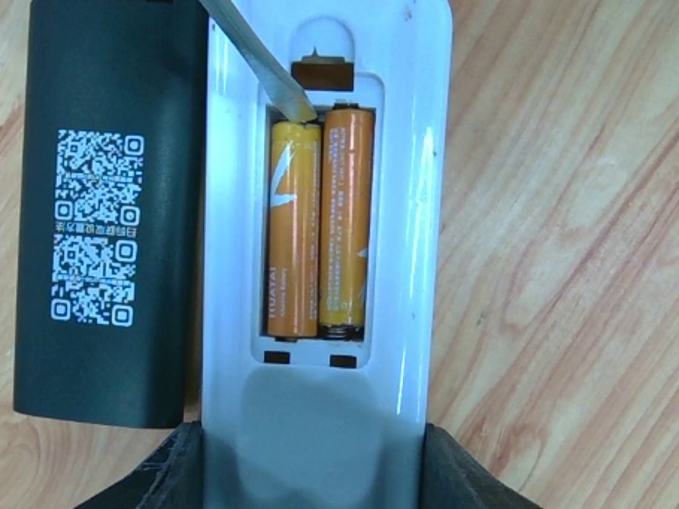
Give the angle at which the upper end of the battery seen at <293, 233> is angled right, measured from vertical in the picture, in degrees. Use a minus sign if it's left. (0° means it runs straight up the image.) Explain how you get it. Ends: upper <296, 121>; lower <290, 338>
Result: 1
